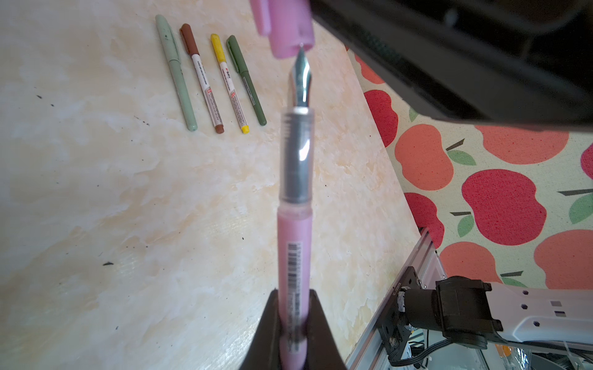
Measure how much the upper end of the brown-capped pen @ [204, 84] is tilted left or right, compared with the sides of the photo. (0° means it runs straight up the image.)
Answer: Left by 19 degrees.
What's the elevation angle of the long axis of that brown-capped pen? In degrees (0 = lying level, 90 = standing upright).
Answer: 1 degree.
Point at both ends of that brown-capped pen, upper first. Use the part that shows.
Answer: [184, 23] and [221, 133]
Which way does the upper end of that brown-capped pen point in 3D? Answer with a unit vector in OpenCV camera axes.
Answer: [-0.36, -0.93, 0.05]
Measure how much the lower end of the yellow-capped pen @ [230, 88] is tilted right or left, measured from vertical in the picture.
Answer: Right by 18 degrees.
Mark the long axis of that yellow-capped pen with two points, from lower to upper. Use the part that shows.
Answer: [246, 133] and [212, 33]
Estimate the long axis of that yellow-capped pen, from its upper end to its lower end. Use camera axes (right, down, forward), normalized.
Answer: [0.34, 0.94, -0.05]
